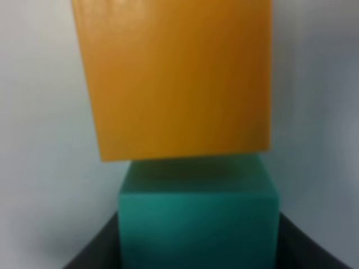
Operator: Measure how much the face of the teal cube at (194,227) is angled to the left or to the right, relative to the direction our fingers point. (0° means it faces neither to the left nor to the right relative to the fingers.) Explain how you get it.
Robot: Normal (right, down, forward): (-0.02, 0.28, -0.96)
Fingers: (-0.03, -0.38, 0.92)
Result: 3 degrees left
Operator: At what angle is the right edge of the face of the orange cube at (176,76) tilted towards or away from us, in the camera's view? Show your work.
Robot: Normal (right, down, forward): (0.03, 0.31, -0.95)
Result: 1 degree away
